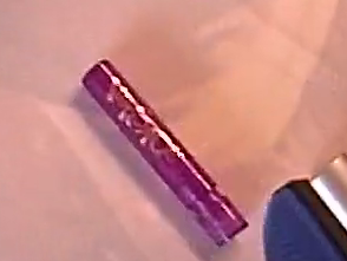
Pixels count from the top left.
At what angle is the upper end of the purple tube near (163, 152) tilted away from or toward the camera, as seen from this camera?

5° away from the camera

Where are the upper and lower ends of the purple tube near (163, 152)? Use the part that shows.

(90, 67) and (235, 237)

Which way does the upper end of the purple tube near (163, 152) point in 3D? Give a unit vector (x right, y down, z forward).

(-0.65, -0.75, 0.09)

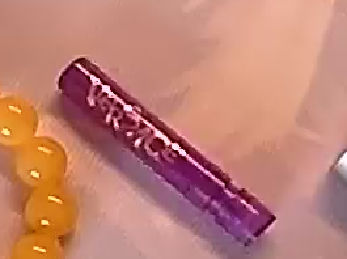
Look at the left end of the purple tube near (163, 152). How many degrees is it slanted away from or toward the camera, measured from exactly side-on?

5° away from the camera

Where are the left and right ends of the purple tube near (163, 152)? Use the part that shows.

(65, 67) and (262, 234)

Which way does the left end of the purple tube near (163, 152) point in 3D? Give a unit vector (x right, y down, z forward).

(-0.76, -0.65, 0.09)

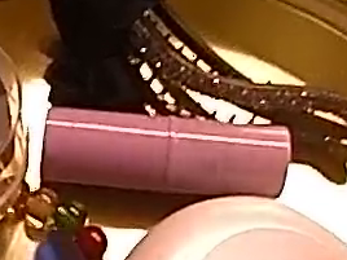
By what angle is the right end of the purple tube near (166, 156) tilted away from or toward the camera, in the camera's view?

3° away from the camera

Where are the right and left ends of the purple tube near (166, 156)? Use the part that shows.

(290, 164) and (42, 146)

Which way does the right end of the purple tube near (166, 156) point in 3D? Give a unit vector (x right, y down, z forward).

(1.00, 0.08, 0.06)

